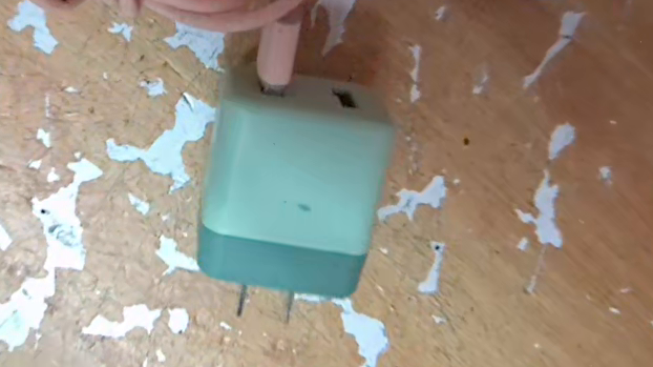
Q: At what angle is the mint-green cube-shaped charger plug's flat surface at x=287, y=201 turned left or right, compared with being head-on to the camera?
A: 8 deg right
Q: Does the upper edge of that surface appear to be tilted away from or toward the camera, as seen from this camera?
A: toward
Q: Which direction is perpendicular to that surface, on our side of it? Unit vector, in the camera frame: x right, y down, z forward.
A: (0.18, 0.33, -0.93)
